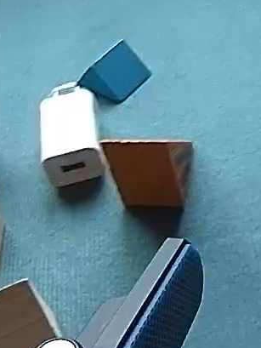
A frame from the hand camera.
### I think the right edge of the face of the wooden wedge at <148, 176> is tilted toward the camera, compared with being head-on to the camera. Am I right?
Yes

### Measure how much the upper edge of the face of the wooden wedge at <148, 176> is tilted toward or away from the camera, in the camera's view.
Toward by 49°

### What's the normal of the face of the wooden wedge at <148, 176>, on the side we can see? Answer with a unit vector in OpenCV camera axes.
x=-0.18, y=0.74, z=-0.65

